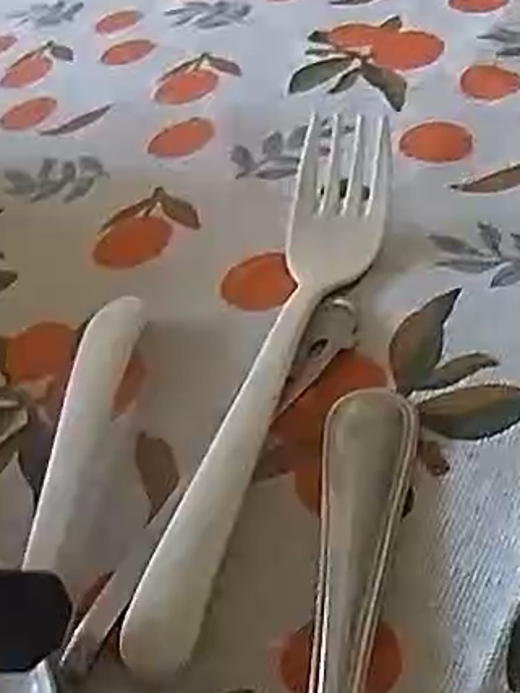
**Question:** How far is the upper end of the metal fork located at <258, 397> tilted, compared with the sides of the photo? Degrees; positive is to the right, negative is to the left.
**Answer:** 23

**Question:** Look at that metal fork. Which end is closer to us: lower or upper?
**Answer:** The lower end

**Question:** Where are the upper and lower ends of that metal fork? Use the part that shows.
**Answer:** <382, 119> and <142, 679>

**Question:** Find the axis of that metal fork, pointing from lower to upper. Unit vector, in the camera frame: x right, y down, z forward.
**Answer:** x=0.30, y=-0.67, z=0.69

